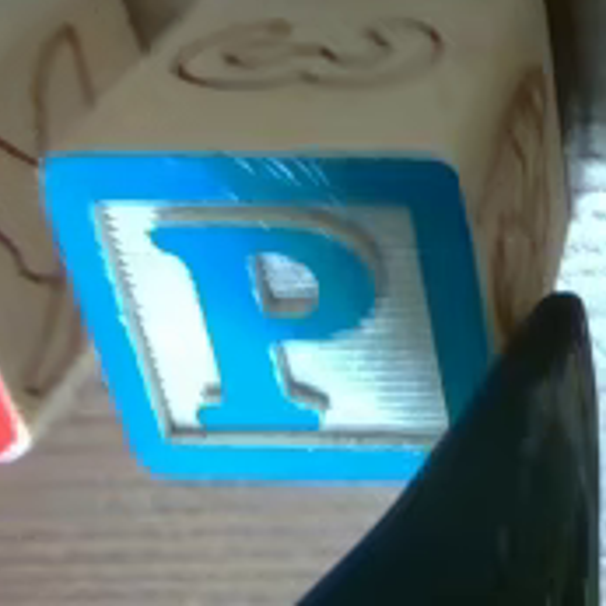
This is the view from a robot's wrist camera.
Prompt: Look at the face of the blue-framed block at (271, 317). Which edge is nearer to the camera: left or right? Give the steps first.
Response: Normal (right, down, forward): x=-0.27, y=0.61, z=-0.74
Result: the right edge

